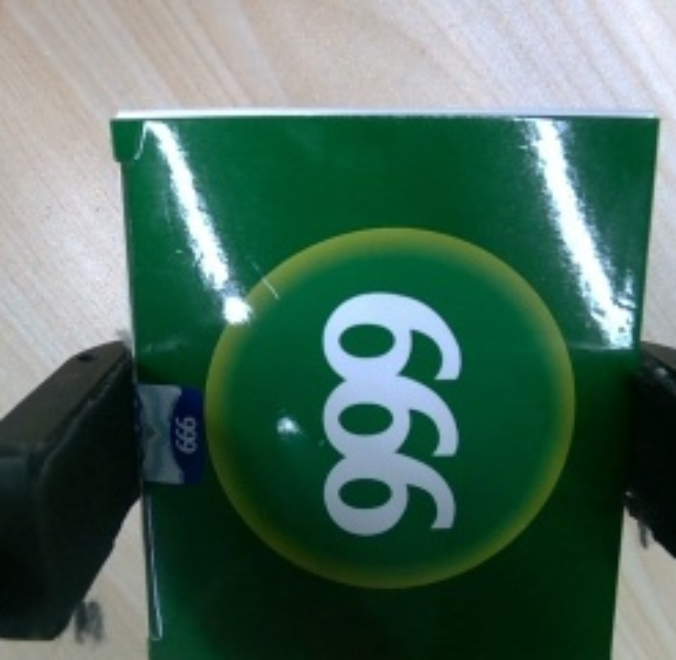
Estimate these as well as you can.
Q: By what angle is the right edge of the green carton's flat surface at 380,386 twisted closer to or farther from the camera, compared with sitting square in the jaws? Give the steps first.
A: Normal (right, down, forward): (0.03, 0.15, -0.99)
Line between the fingertips: (1.00, 0.01, 0.03)
Result: 0 degrees
